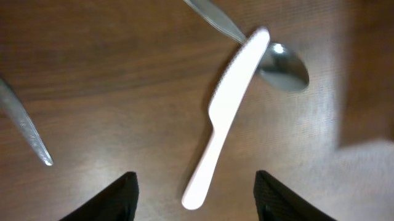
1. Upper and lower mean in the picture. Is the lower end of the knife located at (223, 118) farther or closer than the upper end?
farther
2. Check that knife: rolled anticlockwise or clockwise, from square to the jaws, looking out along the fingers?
clockwise
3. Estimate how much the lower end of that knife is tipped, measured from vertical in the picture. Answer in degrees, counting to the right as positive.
-20
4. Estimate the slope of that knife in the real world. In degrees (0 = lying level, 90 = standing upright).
1 deg
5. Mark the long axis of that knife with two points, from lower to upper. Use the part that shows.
(190, 210) and (256, 25)
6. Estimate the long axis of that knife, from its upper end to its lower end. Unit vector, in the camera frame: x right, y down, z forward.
[-0.26, 0.88, 0.40]
